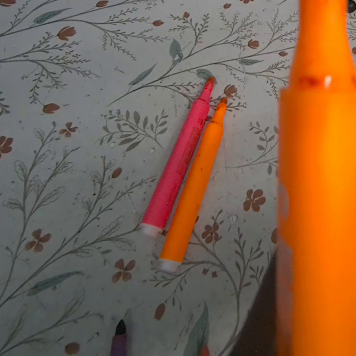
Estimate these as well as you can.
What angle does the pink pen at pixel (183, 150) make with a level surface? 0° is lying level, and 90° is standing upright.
0 deg
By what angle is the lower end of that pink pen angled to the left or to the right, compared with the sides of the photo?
21 deg left
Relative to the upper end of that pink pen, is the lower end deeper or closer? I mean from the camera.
closer
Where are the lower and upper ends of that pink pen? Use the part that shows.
(149, 235) and (211, 77)
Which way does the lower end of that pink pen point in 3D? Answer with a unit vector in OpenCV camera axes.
x=-0.32, y=0.92, z=-0.21
